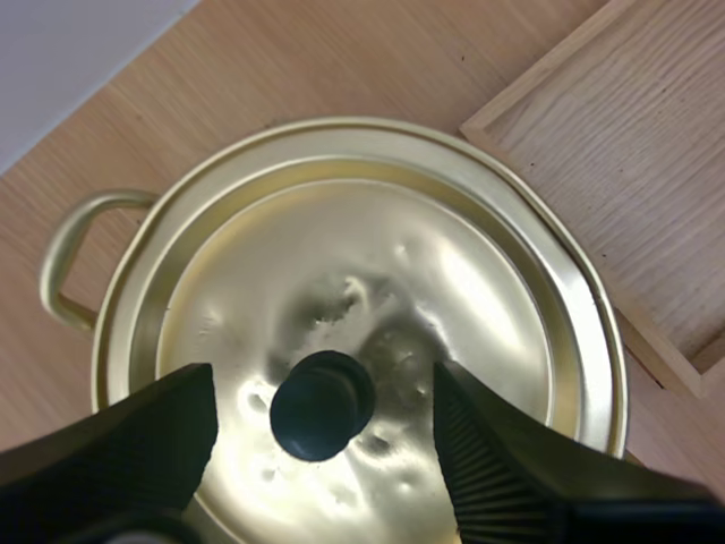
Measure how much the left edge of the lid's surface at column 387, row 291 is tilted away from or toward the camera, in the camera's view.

Away by 4°

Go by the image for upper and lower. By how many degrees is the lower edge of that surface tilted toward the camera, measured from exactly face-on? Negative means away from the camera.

-3

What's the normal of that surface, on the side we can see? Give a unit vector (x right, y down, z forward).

[-0.13, 0.01, -0.99]

